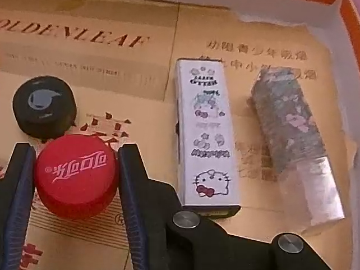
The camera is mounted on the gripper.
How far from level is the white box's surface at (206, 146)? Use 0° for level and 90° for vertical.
4°

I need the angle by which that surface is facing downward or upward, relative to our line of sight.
Up by 27°

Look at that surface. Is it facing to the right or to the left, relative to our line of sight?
Right

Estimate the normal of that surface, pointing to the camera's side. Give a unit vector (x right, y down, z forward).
(0.08, -0.48, -0.88)

